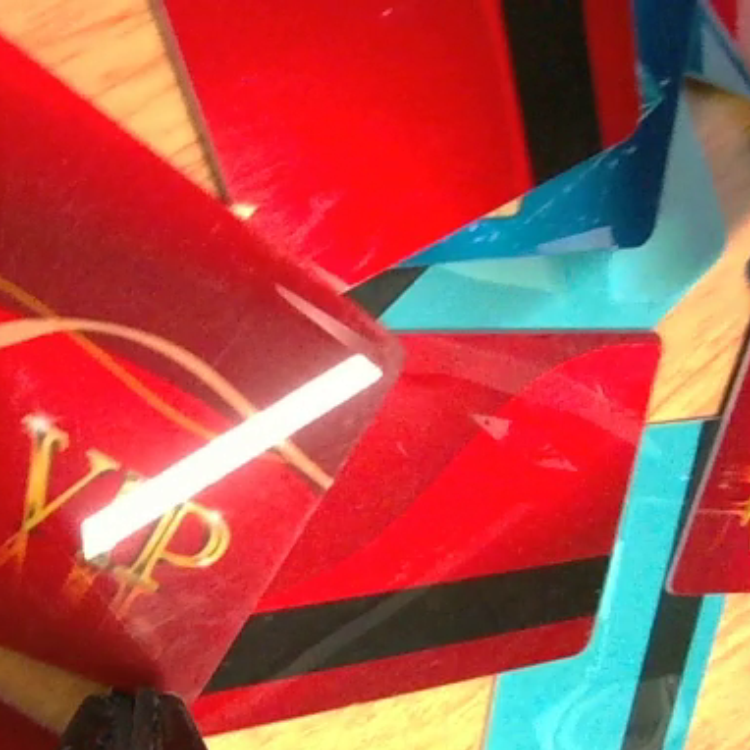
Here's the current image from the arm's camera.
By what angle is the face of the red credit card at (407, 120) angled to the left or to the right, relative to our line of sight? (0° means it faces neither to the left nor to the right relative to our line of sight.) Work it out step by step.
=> Normal (right, down, forward): x=0.60, y=0.22, z=-0.77
Result: To the right by 38 degrees
